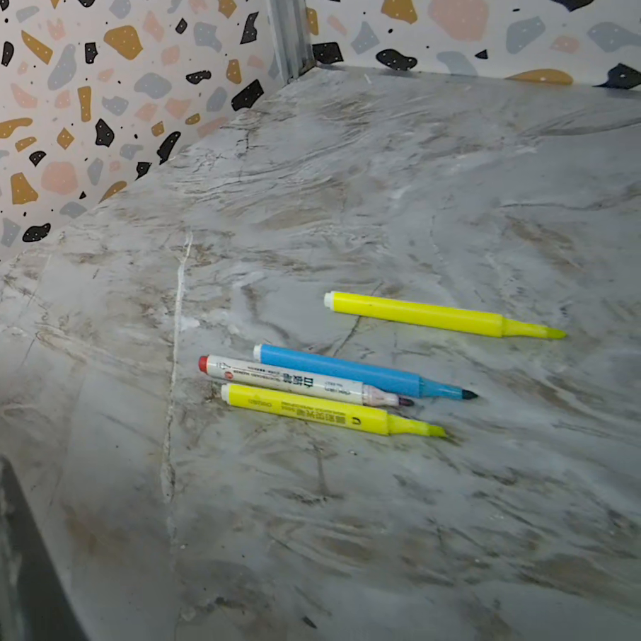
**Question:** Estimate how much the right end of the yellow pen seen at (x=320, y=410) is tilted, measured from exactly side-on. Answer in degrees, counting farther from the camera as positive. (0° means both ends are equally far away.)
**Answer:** -5

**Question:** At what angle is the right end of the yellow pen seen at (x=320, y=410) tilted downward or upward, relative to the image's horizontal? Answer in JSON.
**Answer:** {"direction": "down", "degrees": 11}

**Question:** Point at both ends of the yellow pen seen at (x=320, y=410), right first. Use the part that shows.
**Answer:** (x=445, y=434) and (x=220, y=391)

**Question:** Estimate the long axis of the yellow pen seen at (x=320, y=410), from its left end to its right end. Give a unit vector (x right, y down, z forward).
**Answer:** [1.00, 0.04, -0.08]

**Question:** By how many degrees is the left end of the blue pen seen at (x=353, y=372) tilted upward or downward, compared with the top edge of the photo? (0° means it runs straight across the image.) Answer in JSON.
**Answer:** {"direction": "up", "degrees": 12}

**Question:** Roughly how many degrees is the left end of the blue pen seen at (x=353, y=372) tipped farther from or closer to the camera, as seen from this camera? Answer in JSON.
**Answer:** {"direction": "farther", "degrees": 6}

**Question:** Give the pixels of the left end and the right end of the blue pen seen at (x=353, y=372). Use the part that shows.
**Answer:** (x=254, y=350) and (x=477, y=399)

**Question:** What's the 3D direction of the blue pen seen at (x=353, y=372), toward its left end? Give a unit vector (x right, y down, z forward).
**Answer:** [-0.98, -0.11, 0.15]

